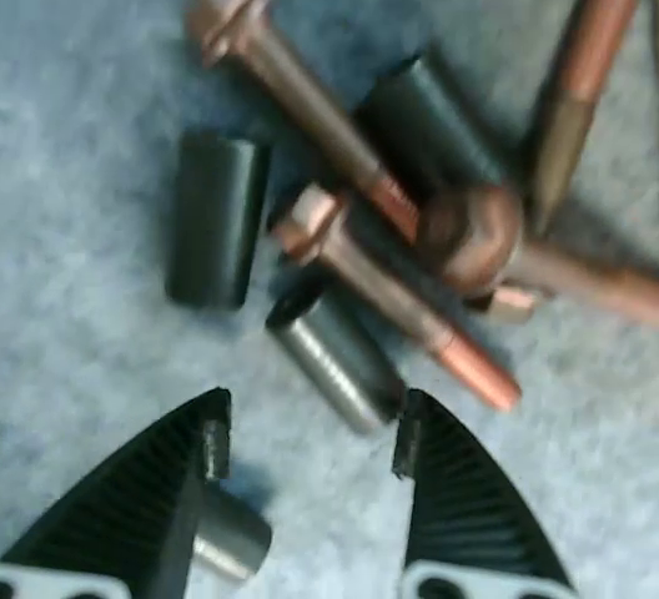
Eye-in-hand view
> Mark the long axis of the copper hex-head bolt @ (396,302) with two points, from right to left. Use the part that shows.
(515,404) and (288,210)
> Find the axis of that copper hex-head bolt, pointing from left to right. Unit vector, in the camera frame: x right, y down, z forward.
[0.70, 0.57, 0.42]
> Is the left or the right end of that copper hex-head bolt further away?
Right.
